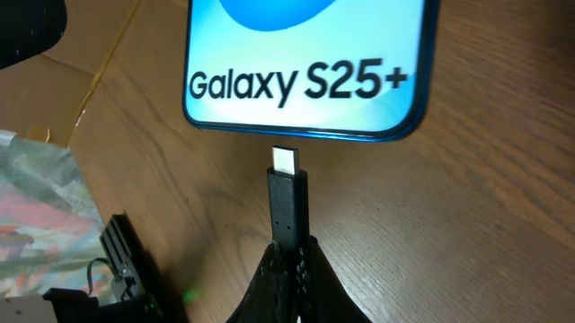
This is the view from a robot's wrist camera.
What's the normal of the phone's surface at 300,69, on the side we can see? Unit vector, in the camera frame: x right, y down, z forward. [-0.47, -0.05, -0.88]
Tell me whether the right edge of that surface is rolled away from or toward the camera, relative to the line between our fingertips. toward
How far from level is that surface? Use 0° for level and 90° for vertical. 9 deg
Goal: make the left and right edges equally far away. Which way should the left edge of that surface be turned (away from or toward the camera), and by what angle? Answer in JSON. {"turn": "toward", "degrees": 27}
